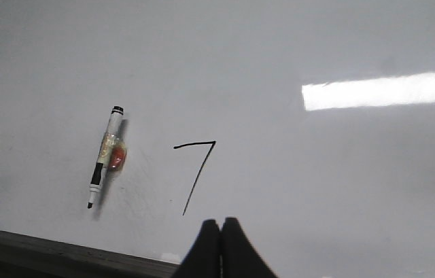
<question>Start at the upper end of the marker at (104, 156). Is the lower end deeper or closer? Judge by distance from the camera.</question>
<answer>Closer.</answer>
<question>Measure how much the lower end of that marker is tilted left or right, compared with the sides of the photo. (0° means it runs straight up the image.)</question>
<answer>Left by 16°.</answer>
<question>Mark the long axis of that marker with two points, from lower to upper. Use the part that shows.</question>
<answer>(89, 208) and (119, 106)</answer>
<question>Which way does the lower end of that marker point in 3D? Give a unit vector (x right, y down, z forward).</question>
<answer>[-0.20, 0.94, -0.28]</answer>
